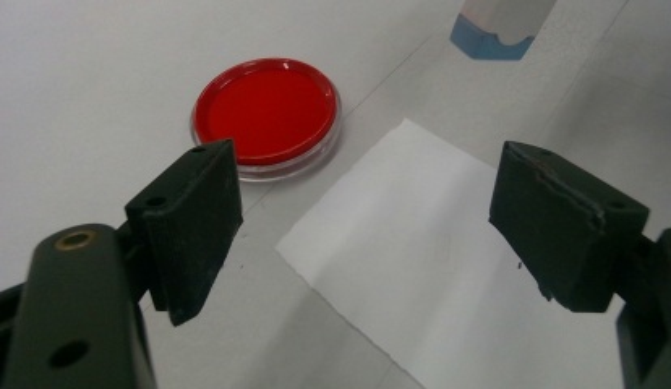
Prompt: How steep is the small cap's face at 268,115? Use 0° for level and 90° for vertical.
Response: 1°.

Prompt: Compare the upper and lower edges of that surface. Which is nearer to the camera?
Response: Lower.

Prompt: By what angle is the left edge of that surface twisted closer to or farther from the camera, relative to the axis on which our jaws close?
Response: 1° farther.

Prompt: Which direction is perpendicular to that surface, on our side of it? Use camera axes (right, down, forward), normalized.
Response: x=-0.04, y=-0.52, z=-0.85

